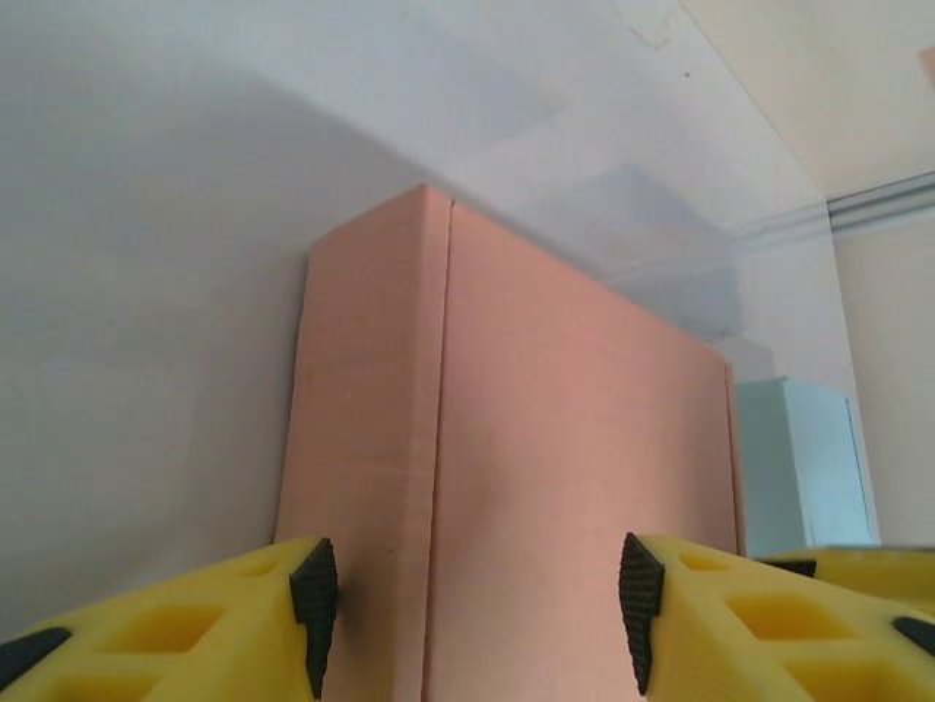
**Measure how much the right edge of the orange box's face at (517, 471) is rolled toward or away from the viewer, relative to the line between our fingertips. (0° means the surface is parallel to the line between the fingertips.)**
47° away from the viewer.

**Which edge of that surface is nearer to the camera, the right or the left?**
The left edge.

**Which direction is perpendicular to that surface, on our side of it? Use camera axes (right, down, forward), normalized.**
x=0.72, y=-0.17, z=-0.67

